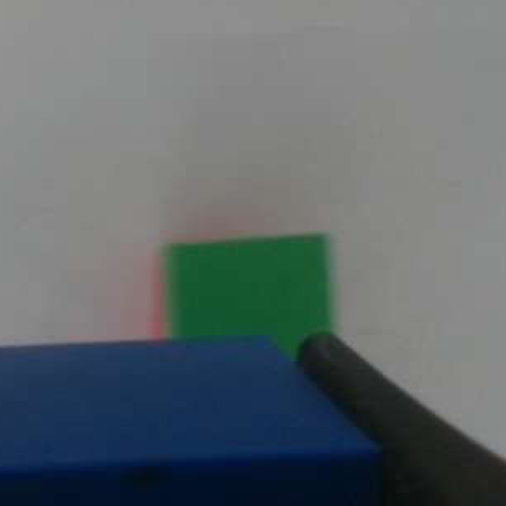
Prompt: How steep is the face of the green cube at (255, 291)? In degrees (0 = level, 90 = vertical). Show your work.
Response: Normal (right, down, forward): (0.29, -0.10, -0.95)
Up: (0.21, -0.03, -0.98)
Result: 6 degrees

